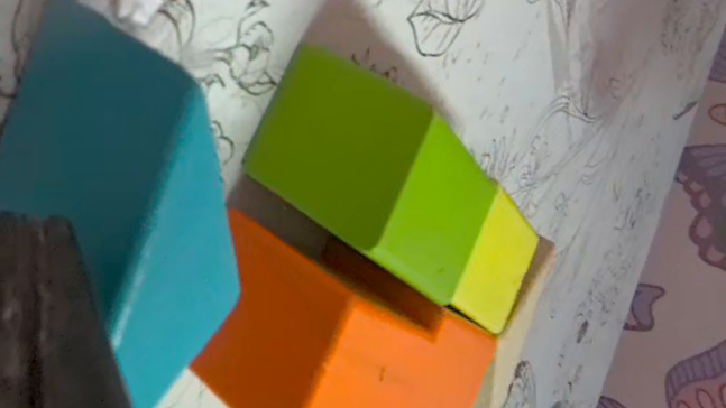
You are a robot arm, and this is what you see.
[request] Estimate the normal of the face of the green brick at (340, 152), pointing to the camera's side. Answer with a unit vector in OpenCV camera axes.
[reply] x=-0.27, y=-0.17, z=-0.95
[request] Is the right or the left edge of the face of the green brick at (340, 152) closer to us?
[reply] right
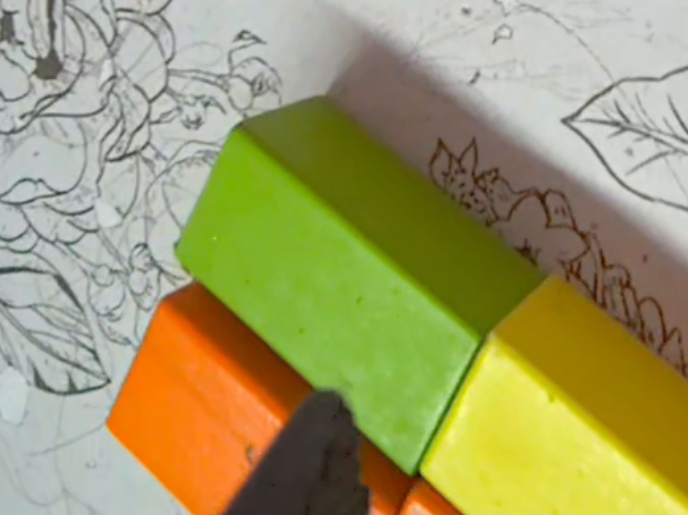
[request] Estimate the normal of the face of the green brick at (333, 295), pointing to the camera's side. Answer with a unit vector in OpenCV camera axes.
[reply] x=-0.54, y=0.28, z=-0.80
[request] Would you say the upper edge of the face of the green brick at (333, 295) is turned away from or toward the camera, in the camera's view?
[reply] toward
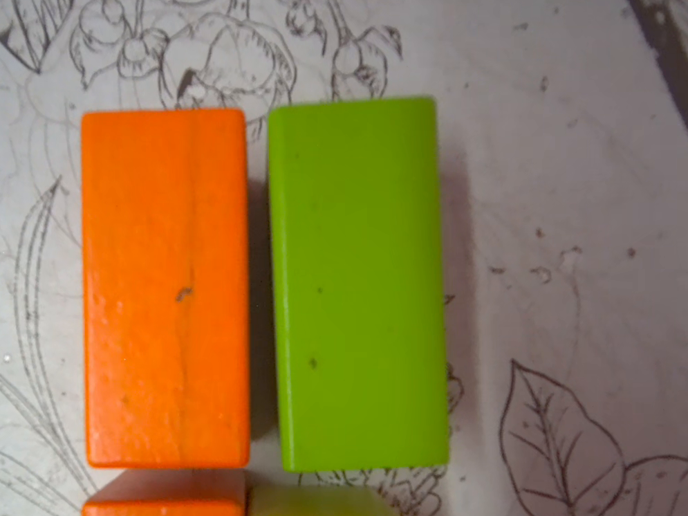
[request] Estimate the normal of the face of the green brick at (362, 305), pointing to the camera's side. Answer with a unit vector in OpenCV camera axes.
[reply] x=0.16, y=-0.22, z=-0.96
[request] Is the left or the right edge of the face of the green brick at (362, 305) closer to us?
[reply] left
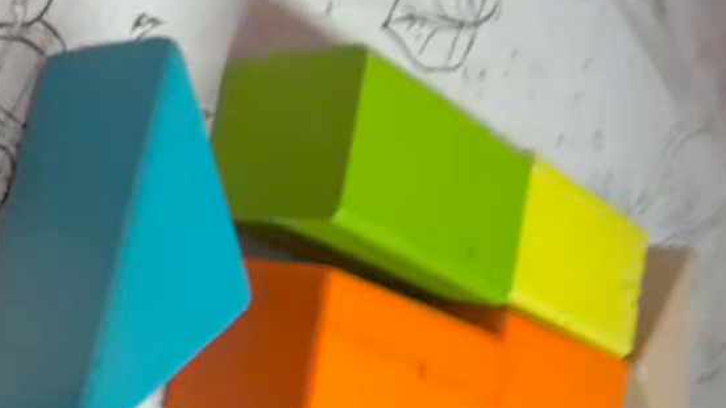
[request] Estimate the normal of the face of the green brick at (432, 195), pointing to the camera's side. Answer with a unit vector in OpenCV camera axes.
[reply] x=0.85, y=0.03, z=-0.53
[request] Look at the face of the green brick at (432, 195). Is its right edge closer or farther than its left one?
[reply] farther
